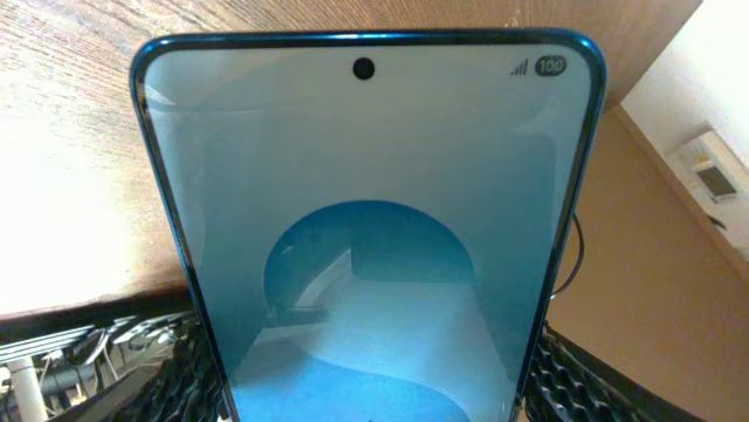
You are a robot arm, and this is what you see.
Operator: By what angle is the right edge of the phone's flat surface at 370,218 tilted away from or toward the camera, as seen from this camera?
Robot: 2 deg toward the camera
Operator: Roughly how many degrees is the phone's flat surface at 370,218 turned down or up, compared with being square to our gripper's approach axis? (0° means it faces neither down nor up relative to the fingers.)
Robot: 0 deg
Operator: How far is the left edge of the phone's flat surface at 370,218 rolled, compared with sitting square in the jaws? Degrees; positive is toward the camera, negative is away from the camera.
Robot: -1
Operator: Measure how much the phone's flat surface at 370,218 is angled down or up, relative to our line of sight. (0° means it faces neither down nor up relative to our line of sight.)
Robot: 27 deg down
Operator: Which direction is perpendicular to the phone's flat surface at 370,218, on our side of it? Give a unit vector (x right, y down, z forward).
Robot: (-0.02, 0.44, -0.90)
